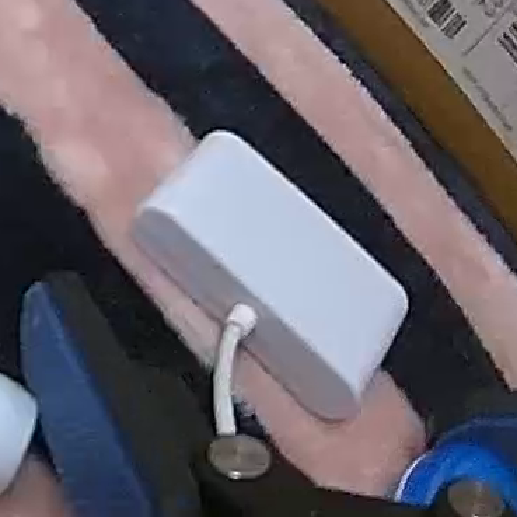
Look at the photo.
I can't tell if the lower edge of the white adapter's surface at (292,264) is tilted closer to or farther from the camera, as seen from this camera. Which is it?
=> closer to the camera
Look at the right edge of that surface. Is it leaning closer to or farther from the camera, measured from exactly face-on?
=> farther from the camera
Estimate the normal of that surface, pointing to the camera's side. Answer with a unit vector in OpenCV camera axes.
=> x=0.50, y=-0.46, z=-0.74
